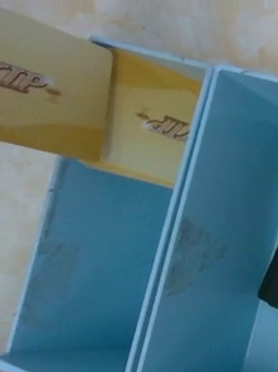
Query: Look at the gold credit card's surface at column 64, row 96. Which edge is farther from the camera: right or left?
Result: Right.
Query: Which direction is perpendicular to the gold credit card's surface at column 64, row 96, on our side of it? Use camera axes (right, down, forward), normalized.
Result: x=0.63, y=0.13, z=-0.76
